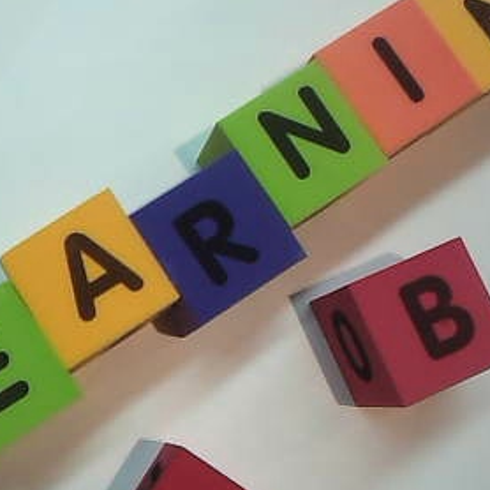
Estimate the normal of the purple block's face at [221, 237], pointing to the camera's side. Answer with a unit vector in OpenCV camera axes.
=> (0.23, -0.20, -0.95)
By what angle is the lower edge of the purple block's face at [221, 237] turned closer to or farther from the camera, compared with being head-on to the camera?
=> closer to the camera by 12 degrees
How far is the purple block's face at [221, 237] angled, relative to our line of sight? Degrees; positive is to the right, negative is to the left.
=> 12
